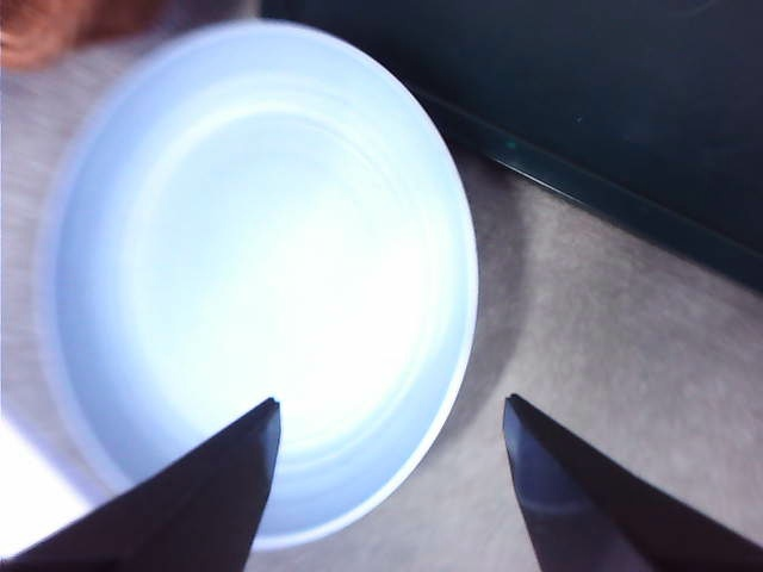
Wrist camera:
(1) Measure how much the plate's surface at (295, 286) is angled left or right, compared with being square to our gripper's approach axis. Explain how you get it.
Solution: Normal (right, down, forward): x=-0.38, y=-0.01, z=-0.92
Fingers: x=0.01, y=-0.37, z=0.93
Result: 23 degrees left
